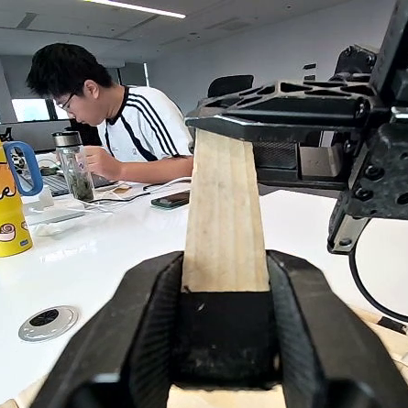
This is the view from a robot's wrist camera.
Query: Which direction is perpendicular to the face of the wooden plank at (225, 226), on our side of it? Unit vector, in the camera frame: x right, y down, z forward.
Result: (-0.01, -0.70, -0.71)
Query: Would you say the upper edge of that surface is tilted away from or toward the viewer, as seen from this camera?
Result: Away
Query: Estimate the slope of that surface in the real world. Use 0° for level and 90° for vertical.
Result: 29°
